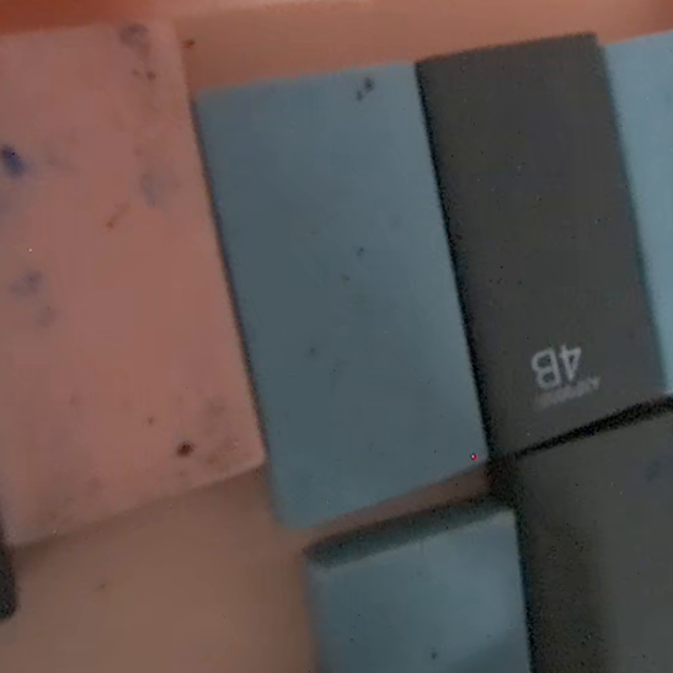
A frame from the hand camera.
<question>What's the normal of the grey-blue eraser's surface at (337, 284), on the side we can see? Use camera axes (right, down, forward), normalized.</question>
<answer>[0.25, 0.08, -0.97]</answer>
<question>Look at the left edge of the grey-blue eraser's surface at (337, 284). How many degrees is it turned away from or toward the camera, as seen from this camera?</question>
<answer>14 degrees toward</answer>
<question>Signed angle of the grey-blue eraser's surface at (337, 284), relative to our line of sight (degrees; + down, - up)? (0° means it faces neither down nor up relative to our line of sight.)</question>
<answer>1</answer>
